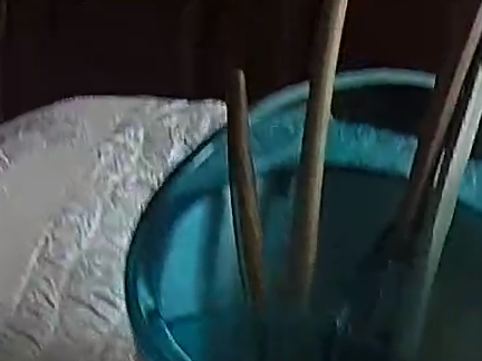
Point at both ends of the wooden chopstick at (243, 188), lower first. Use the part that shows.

(257, 308) and (235, 69)

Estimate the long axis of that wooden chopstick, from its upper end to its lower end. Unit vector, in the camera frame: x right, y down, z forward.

x=0.15, y=0.95, z=0.27

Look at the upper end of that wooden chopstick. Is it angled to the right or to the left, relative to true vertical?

left

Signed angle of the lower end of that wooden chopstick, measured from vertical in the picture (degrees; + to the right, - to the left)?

5

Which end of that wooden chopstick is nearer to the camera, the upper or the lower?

upper

